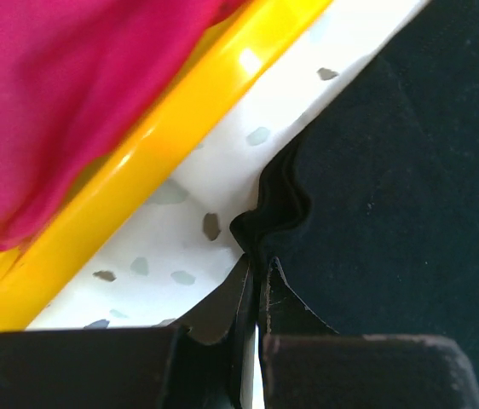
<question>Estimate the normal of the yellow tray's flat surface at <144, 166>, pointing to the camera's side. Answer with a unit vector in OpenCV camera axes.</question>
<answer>[0.17, 0.37, -0.92]</answer>
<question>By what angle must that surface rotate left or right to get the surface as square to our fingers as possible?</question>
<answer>Turn it left by 17°.</answer>
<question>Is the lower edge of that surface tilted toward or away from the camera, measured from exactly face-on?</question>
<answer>Away from the camera.</answer>
